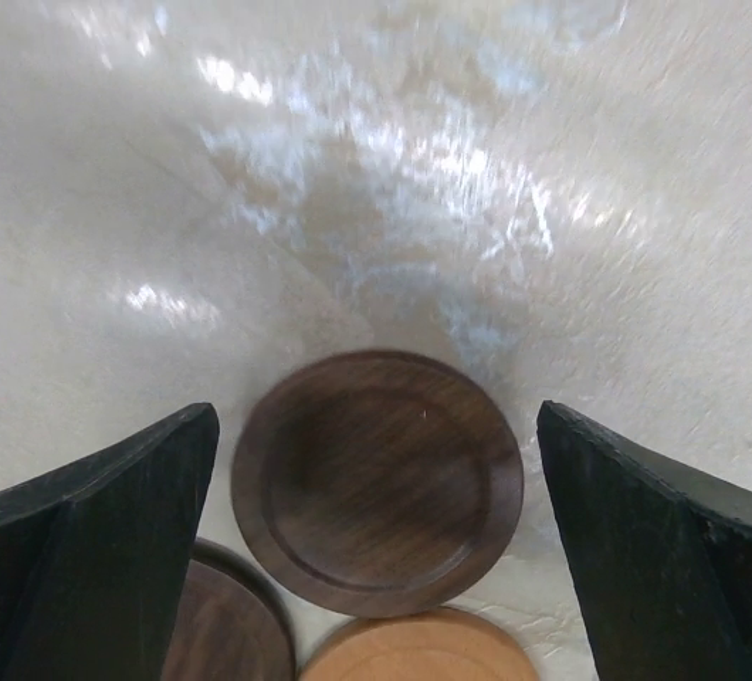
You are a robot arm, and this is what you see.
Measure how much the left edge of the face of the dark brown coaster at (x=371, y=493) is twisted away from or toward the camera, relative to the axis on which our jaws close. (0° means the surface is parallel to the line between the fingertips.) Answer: 0°
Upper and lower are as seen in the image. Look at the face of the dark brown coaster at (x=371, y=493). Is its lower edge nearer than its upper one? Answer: No
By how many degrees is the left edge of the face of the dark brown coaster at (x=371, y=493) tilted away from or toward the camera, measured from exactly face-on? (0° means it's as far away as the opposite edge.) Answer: Away from the camera by 1°
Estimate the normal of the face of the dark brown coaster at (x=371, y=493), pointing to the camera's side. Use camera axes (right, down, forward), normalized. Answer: x=-0.01, y=0.22, z=-0.98
